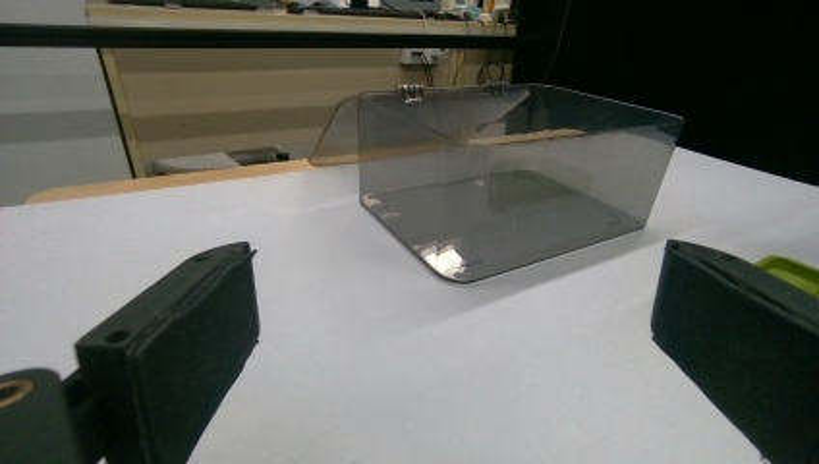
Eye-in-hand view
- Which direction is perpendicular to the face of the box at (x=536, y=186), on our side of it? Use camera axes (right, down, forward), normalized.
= x=0.48, y=0.45, z=-0.75
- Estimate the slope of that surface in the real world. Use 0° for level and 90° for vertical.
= 89°.
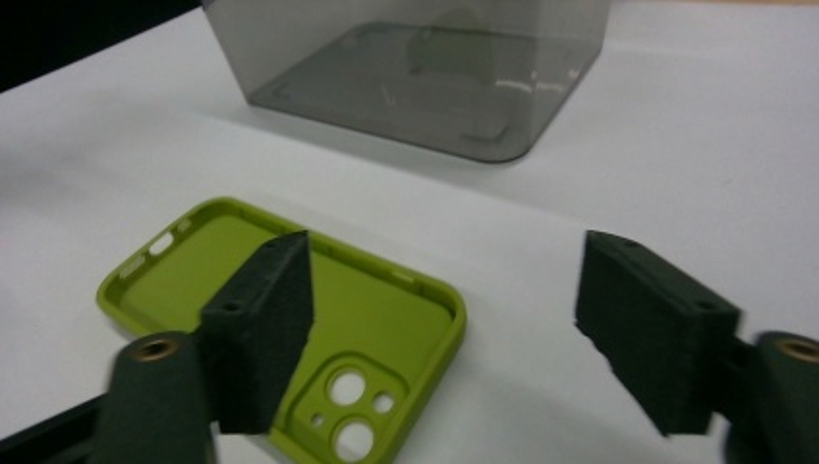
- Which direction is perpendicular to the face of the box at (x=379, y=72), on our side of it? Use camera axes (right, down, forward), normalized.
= x=-0.54, y=0.66, z=-0.52
